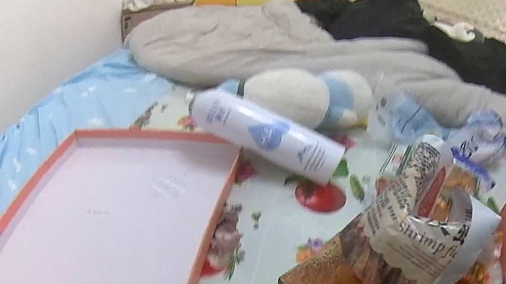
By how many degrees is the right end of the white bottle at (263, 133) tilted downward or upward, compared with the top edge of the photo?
25° downward
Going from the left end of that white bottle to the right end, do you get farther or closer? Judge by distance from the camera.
Closer
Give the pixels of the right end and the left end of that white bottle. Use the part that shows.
(336, 169) and (191, 101)
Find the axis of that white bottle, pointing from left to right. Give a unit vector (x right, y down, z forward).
(0.88, 0.43, -0.18)
